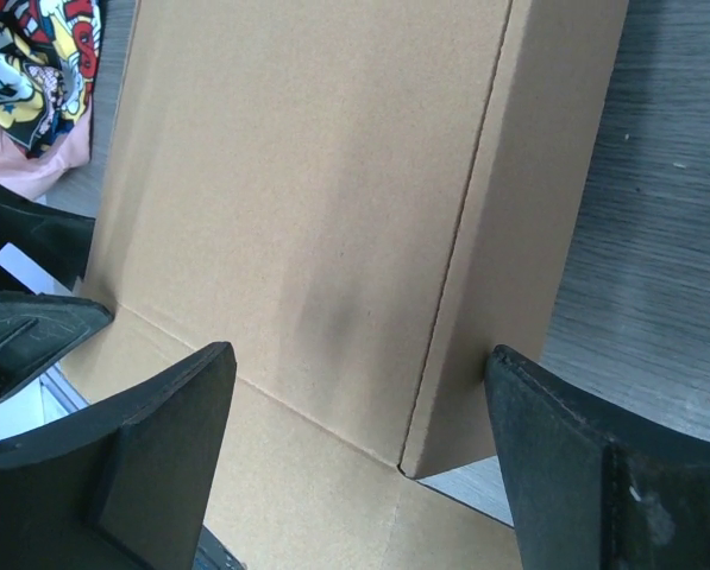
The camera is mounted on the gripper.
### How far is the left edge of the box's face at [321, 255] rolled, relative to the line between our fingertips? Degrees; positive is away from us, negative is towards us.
42

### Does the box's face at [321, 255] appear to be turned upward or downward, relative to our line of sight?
Up.

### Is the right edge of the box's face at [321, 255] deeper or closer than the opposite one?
Closer.

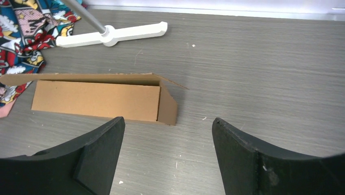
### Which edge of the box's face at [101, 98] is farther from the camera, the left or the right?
Left.

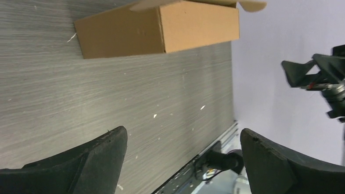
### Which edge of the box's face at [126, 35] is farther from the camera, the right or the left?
Left.

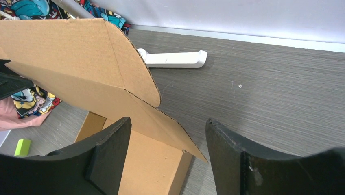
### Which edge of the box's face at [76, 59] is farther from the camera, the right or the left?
Left.

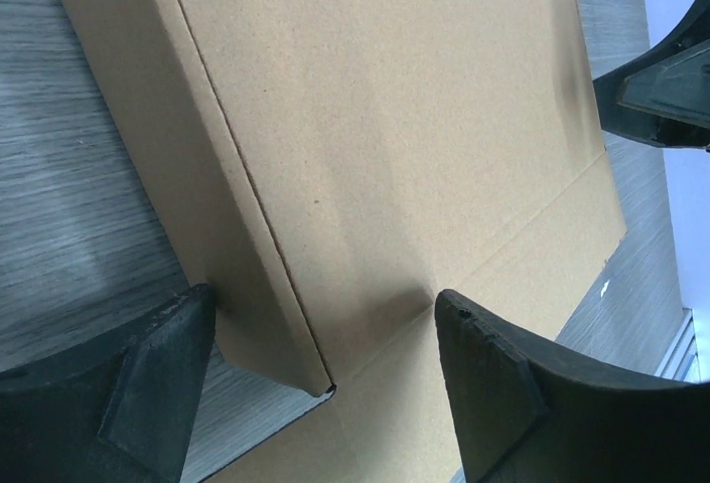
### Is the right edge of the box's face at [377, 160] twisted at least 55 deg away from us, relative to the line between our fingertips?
Nope.

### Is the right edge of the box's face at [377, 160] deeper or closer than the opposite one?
Deeper.

